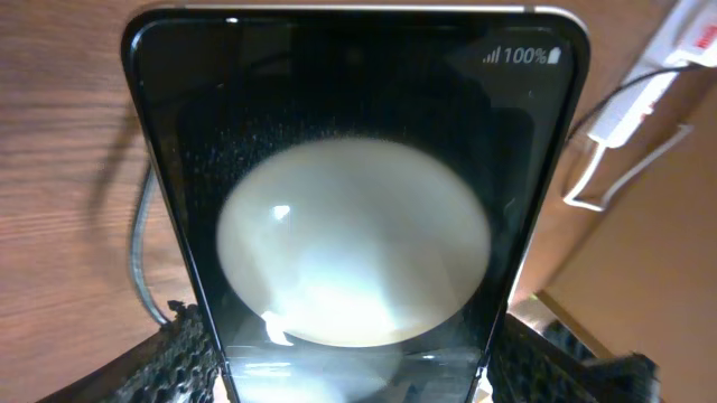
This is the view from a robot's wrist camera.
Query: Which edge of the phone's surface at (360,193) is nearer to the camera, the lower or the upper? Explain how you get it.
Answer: Normal (right, down, forward): [-0.01, 0.47, -0.88]
Result: the upper edge
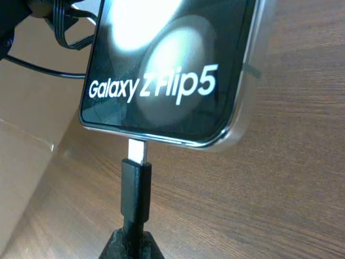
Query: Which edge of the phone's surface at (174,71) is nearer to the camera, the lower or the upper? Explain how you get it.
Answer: Normal (right, down, forward): [-0.64, -0.19, -0.74]
Result: the lower edge
